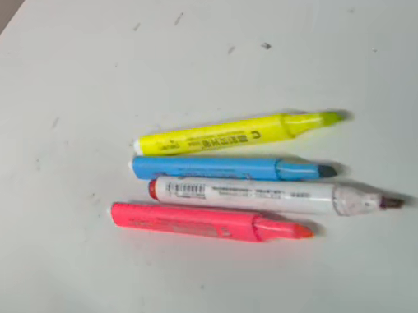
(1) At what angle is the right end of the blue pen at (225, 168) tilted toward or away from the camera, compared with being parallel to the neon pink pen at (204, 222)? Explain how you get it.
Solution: Ends: right (335, 171); left (131, 165)
Axis, left to right (right, down, forward): [0.86, -0.03, -0.50]
Other ends: right (313, 232); left (111, 214)
Other axis, left to right: [0.86, -0.05, -0.50]
Result: 0°
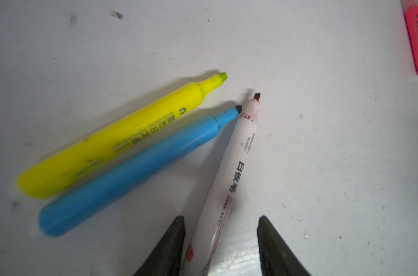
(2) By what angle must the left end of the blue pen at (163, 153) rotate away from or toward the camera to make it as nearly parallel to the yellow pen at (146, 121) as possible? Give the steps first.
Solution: Ends: left (40, 227); right (241, 106)
Axis, right to left (right, down, forward): [-0.83, 0.49, -0.28]
Other ends: left (22, 192); right (226, 75)
Other axis, right to left: [-0.80, 0.54, -0.27]
Result: 0°
